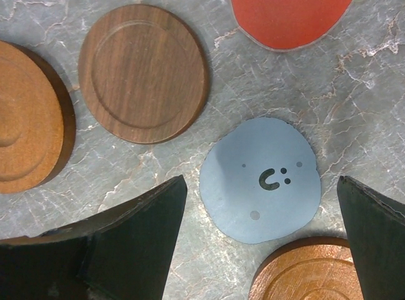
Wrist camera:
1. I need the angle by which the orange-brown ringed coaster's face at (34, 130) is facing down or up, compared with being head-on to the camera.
8° down.
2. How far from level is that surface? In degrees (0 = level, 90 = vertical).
6°.
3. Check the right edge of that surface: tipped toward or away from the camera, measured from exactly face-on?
Toward.
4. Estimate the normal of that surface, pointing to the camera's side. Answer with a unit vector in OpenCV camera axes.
[-0.42, 0.13, -0.90]
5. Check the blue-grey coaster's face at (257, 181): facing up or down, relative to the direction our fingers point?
Up.
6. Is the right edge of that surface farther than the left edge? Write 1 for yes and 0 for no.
0
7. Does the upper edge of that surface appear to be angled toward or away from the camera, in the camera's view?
Toward.
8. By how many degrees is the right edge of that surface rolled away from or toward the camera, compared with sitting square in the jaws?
6° toward.
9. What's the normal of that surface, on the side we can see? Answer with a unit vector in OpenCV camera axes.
[-0.33, 0.17, -0.93]
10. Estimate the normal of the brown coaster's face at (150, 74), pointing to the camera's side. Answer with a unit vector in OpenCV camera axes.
[-0.33, 0.16, -0.93]
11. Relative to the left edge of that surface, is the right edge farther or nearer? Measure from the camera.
Nearer.
